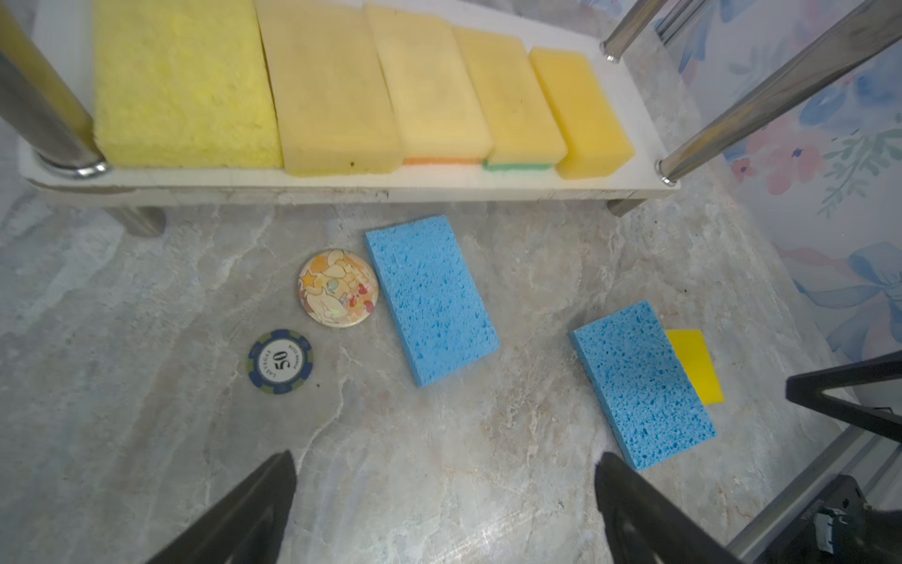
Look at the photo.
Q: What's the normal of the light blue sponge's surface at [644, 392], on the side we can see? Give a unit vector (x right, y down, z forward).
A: [-0.03, -0.24, -0.97]
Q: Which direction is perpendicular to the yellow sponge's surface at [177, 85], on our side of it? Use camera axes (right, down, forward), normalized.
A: [0.37, -0.35, -0.86]
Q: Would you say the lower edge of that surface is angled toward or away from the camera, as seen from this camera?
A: Toward the camera.
